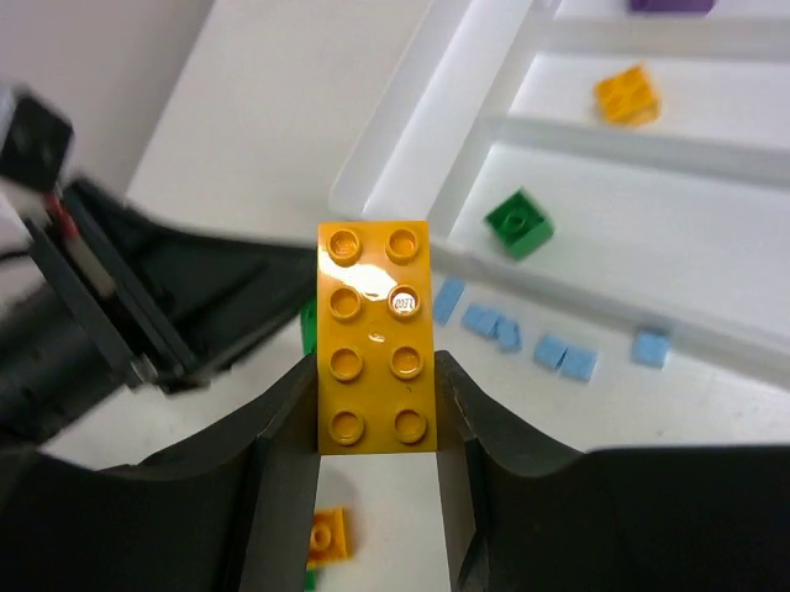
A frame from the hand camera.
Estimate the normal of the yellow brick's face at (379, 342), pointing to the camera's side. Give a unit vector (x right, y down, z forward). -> (0.00, -0.16, -0.99)
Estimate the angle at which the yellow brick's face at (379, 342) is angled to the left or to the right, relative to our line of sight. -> to the left by 2°
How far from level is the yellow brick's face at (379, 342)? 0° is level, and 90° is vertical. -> 32°
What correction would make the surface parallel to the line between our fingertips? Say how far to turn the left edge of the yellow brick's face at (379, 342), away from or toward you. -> turn it away from me by 1°
